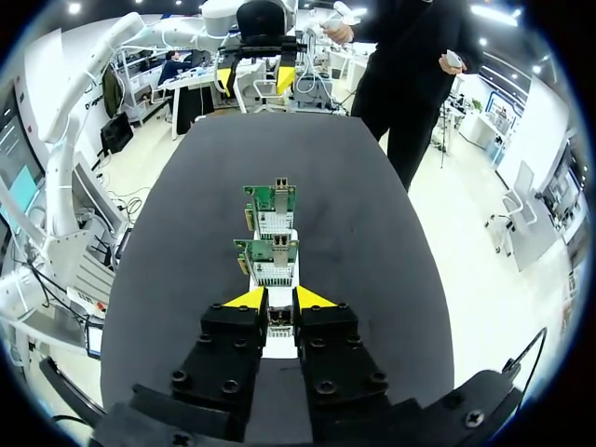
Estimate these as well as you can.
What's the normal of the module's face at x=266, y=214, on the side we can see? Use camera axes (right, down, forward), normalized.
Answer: (0.00, 0.78, -0.62)
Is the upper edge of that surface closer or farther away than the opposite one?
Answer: Closer.
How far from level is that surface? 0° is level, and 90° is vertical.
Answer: 87°.
